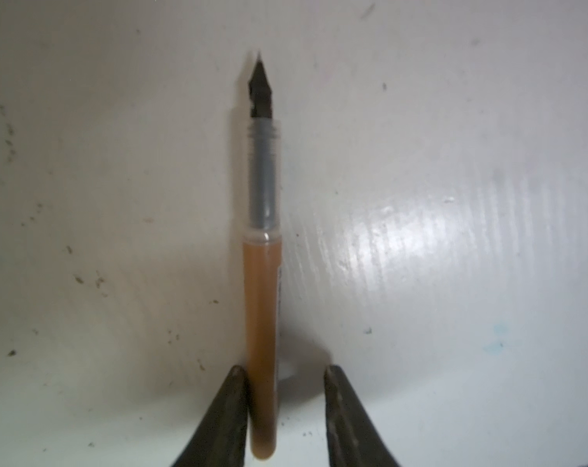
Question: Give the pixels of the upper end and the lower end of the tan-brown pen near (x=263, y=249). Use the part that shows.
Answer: (x=263, y=56) and (x=263, y=458)

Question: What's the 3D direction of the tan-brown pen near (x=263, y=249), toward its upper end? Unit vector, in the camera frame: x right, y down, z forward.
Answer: (0.02, -0.98, -0.22)

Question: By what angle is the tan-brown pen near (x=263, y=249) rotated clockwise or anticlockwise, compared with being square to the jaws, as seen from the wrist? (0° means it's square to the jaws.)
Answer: clockwise by 1 degree

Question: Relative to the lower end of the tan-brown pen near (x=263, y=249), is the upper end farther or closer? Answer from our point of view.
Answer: closer

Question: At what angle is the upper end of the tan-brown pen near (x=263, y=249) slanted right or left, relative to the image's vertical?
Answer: 0 degrees

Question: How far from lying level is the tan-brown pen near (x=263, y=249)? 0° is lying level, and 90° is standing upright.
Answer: 4 degrees

